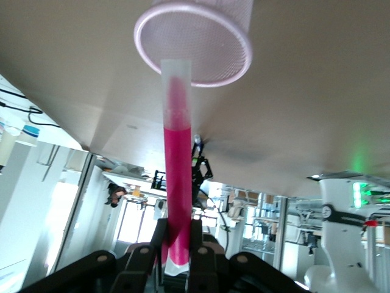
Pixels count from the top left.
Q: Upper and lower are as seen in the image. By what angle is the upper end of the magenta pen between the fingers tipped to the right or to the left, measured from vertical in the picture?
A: 1° left
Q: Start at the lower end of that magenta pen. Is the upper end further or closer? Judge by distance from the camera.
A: Closer
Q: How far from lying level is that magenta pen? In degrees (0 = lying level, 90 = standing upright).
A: 55°
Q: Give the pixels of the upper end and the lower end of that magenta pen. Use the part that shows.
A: (176, 59) and (180, 268)
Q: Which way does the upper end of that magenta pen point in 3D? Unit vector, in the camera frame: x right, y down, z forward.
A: (0.00, -0.96, -0.28)
